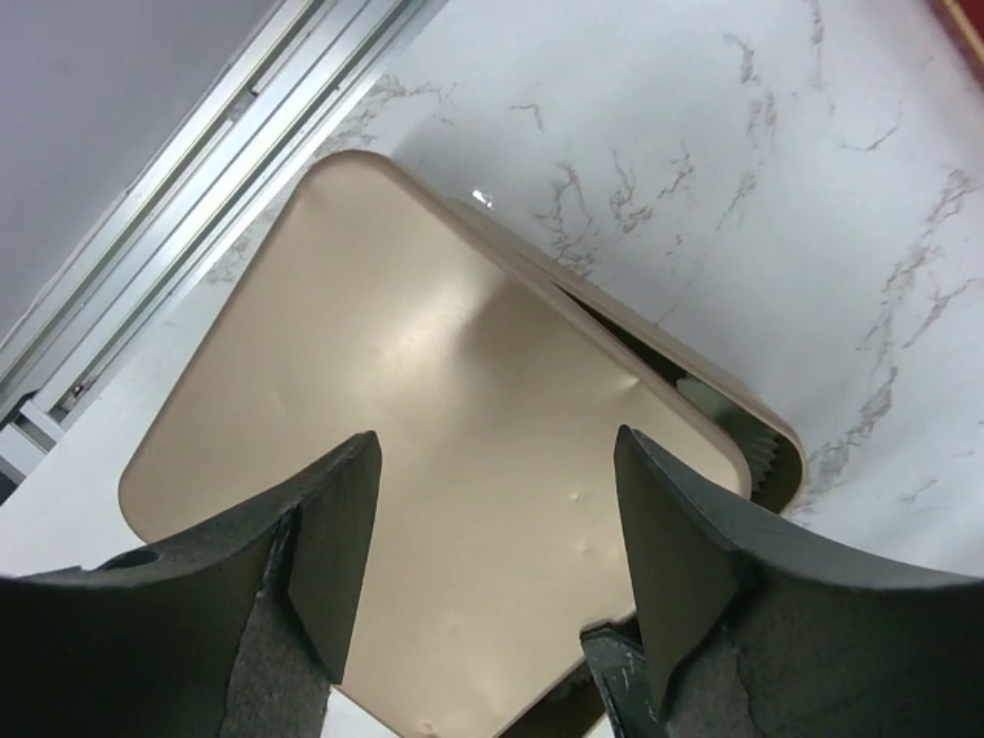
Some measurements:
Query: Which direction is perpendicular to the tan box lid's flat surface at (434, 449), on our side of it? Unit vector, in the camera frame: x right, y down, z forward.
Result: x=-0.15, y=0.29, z=-0.95
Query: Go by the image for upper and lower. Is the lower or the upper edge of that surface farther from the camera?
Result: the lower edge
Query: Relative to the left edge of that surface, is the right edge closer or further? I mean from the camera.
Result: closer
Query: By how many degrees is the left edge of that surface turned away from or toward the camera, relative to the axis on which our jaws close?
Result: 7° away from the camera
